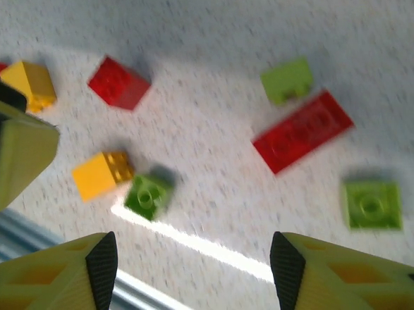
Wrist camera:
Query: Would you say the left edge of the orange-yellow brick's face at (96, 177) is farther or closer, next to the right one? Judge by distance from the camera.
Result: Farther
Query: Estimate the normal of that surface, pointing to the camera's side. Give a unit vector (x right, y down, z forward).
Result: (-0.26, 0.04, -0.97)
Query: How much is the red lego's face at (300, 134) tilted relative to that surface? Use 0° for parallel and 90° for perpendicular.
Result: 1 deg
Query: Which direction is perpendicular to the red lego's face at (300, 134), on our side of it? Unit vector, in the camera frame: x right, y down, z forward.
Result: (-0.28, 0.03, -0.96)
